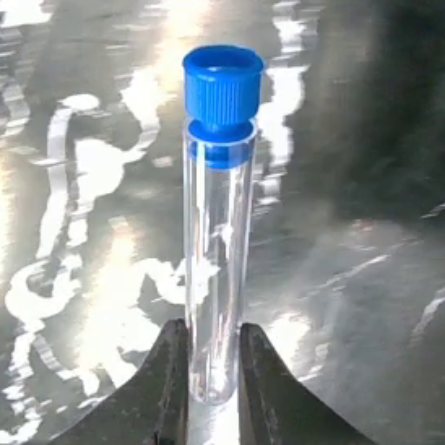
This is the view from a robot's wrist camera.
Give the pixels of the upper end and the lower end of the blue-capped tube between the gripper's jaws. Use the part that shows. (224, 46) and (213, 403)
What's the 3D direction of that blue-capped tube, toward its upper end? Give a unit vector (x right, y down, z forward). x=0.03, y=-0.71, z=-0.70
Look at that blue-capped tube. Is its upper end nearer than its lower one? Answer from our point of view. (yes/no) Yes.
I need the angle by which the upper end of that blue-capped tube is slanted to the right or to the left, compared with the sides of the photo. To the right by 2°.
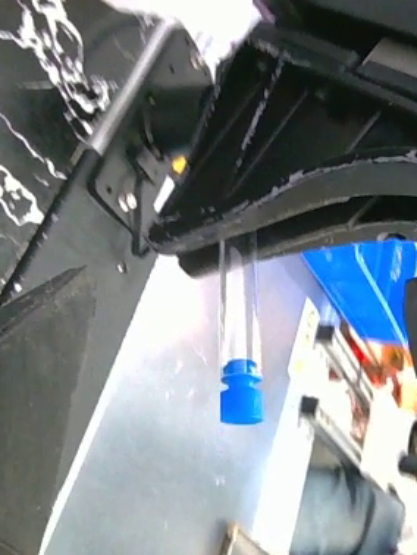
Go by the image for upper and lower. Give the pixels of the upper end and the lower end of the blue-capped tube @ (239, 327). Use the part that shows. (237, 234) and (242, 425)
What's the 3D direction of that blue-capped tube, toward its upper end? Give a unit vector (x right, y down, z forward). x=0.00, y=-0.84, z=0.54
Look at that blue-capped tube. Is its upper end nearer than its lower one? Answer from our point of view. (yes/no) No.
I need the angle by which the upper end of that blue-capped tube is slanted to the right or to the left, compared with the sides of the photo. To the left by 2°.
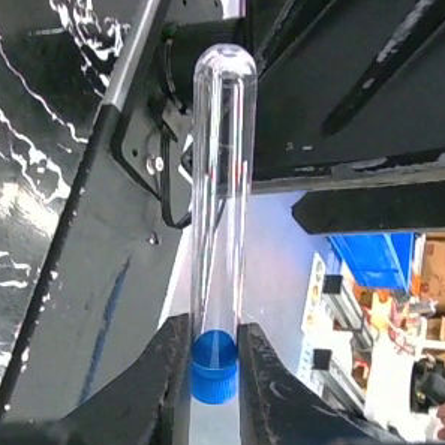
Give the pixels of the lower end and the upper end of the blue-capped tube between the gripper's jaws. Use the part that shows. (212, 404) and (230, 45)
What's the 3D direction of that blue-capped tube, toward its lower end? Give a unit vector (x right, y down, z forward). x=-0.05, y=0.97, z=0.24
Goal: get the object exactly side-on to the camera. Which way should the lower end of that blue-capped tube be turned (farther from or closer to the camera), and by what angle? Turn it closer to the camera by 16°.
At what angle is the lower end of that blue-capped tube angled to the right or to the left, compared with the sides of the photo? To the left by 3°.
